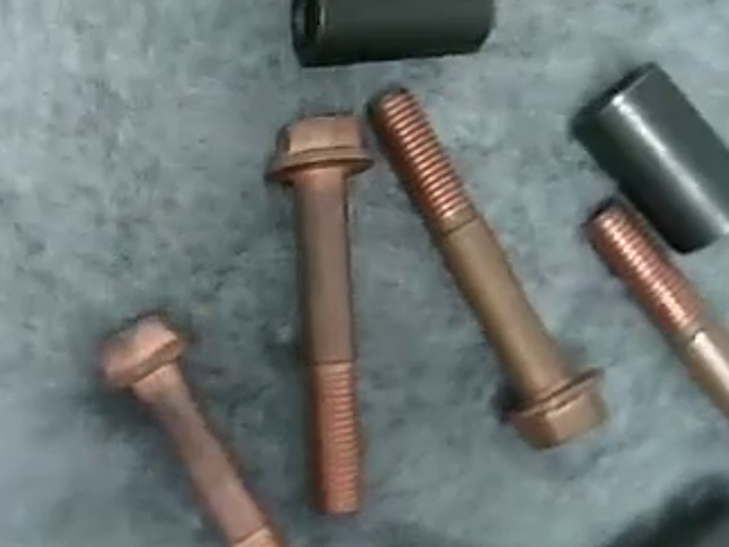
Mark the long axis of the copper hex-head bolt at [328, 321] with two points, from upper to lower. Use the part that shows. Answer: [314, 118] and [342, 514]
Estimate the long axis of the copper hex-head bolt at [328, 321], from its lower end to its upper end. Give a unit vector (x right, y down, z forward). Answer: (-0.09, -0.99, 0.09)
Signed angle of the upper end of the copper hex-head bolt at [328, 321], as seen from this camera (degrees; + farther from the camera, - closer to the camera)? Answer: 3
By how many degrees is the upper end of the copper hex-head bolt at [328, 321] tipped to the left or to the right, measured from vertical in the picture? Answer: To the left by 4°
